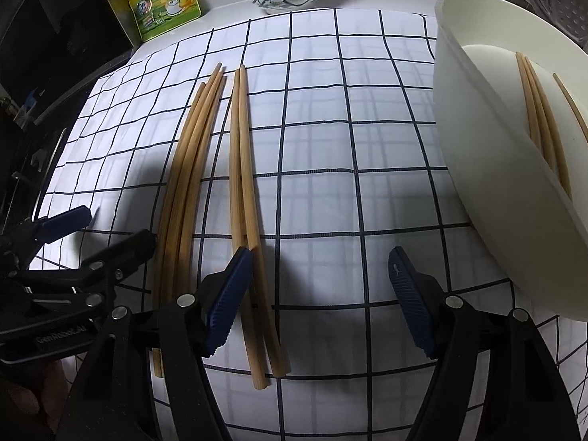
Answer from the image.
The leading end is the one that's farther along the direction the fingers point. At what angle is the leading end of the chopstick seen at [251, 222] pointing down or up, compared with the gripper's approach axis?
up by 50°

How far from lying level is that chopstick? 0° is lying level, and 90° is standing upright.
1°

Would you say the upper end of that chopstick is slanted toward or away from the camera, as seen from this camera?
away

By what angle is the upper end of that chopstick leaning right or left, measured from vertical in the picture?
left by 7°

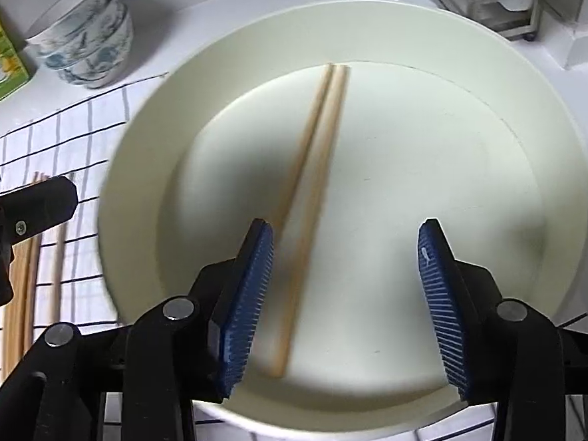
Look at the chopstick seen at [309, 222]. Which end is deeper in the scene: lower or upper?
upper

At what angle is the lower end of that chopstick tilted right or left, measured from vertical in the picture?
left by 12°

